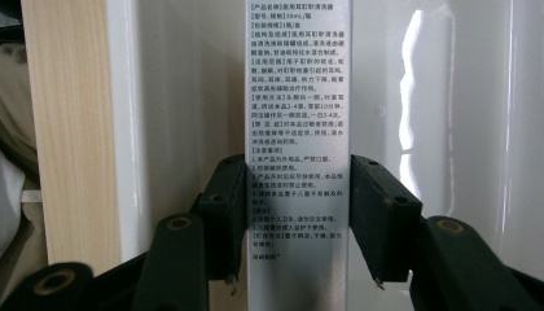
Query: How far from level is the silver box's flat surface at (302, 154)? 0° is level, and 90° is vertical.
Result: 4 deg.
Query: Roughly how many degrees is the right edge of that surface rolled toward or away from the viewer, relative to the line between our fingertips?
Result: 2 deg toward the viewer.
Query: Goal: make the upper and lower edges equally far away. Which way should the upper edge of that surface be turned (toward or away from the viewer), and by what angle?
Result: Turn it 3 deg away from the viewer.
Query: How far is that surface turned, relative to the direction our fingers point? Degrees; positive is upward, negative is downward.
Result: 15
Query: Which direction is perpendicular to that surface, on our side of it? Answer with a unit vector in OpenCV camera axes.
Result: [-0.02, 0.05, -1.00]
